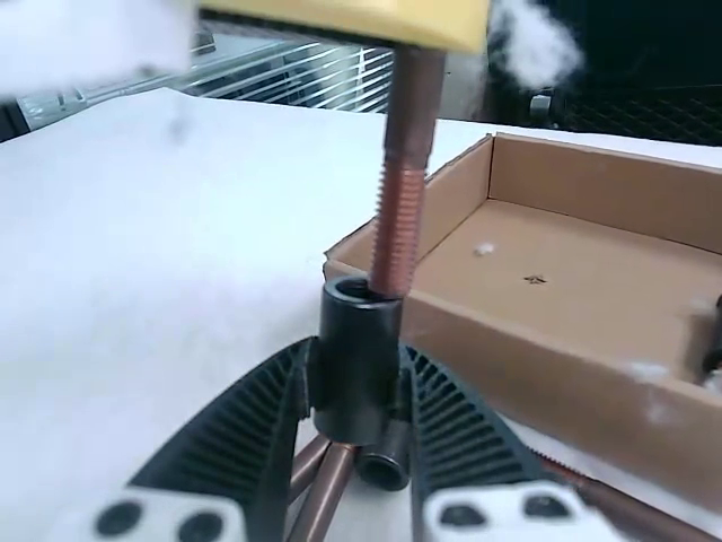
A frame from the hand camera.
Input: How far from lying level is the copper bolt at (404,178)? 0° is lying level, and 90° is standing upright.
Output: 72°.
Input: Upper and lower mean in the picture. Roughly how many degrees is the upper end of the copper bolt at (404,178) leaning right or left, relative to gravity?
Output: Right by 11°.
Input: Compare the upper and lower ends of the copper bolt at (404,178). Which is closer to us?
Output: The upper end.
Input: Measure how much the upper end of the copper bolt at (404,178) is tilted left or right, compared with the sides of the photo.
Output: Right by 6°.
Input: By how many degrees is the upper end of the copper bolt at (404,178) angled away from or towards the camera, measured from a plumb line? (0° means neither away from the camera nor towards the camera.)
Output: Away from the camera by 15°.
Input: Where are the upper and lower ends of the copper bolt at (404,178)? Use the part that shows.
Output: (419,47) and (391,298)
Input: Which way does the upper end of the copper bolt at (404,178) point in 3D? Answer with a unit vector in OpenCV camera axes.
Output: [0.08, -0.93, -0.35]
